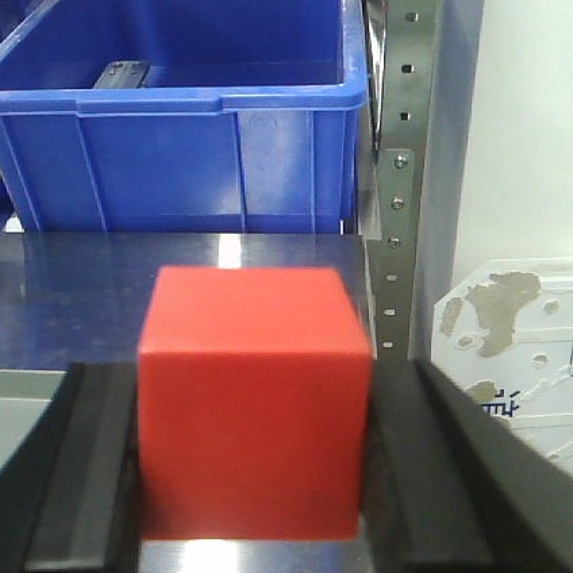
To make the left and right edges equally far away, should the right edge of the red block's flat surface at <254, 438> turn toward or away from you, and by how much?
Turn it 7° toward me
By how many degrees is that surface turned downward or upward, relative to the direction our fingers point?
3° down
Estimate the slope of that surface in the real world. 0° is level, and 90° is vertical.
87°
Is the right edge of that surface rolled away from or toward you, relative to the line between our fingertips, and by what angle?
5° away
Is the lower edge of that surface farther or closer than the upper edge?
Farther
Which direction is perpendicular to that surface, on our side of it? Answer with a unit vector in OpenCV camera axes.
(0.14, 0.49, -0.86)
